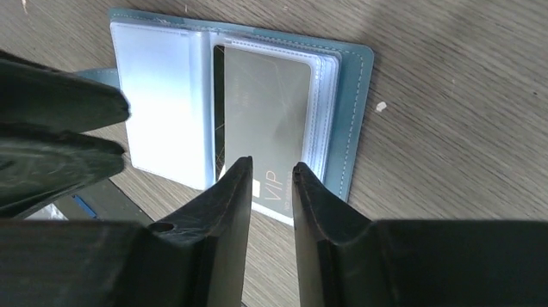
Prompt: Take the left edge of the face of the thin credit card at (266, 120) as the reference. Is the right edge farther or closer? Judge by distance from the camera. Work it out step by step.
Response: Normal (right, down, forward): x=-0.48, y=0.40, z=-0.78
Result: Closer.

